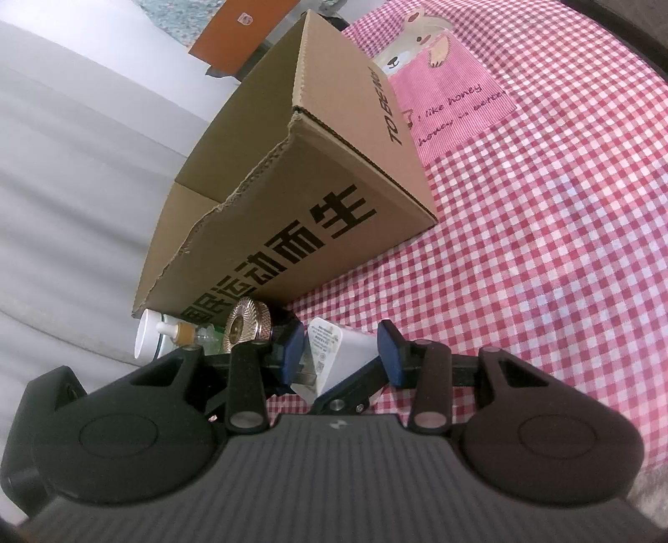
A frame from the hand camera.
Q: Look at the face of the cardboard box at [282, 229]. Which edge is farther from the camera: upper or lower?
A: the lower edge
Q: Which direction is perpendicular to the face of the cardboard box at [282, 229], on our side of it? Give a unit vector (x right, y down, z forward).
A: (0.08, 0.87, -0.48)
